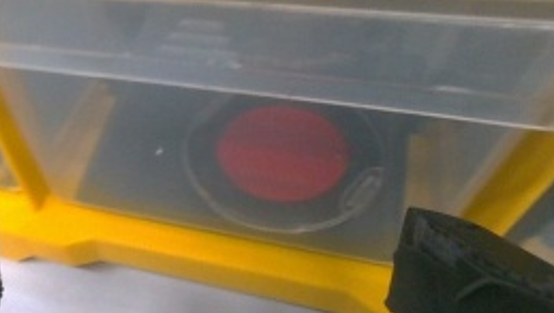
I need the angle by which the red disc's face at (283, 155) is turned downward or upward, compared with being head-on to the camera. down by 48 degrees
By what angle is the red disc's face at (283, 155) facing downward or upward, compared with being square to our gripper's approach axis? down by 40 degrees
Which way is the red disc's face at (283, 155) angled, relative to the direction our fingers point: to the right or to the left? left
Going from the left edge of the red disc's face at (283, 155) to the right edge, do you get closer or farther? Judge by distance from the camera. closer
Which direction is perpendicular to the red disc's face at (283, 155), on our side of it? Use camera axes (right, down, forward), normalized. x=-0.12, y=0.74, z=-0.66
